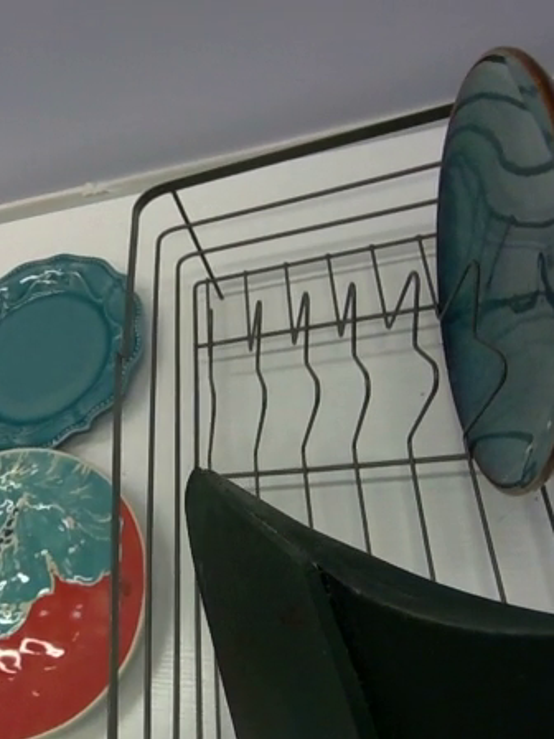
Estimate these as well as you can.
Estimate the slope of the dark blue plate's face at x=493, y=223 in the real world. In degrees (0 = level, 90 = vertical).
85°
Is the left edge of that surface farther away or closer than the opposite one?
farther away
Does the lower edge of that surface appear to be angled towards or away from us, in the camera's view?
away from us
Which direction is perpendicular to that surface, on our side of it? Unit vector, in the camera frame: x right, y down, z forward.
(-0.98, 0.21, -0.04)
